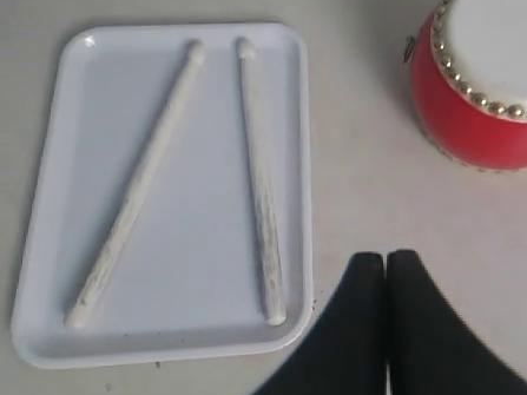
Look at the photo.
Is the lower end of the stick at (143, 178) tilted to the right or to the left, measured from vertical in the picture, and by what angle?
to the left by 23°

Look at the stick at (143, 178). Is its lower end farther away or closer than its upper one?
closer

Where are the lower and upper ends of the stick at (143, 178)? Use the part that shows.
(77, 329) and (201, 43)

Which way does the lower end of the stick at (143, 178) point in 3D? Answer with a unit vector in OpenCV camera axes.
[-0.29, 0.91, -0.28]

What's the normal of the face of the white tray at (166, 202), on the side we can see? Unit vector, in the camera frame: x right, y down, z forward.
[-0.11, -0.33, -0.94]

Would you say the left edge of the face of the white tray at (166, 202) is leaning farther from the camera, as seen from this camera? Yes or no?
yes

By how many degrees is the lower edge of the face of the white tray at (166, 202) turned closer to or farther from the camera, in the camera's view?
closer to the camera by 19°

